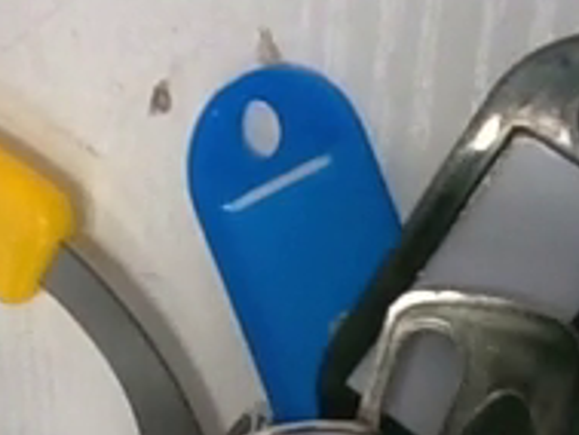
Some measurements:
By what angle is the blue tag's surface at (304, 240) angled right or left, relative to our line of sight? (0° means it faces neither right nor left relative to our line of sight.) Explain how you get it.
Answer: Normal (right, down, forward): x=-0.51, y=0.06, z=-0.86
Result: 30 degrees left
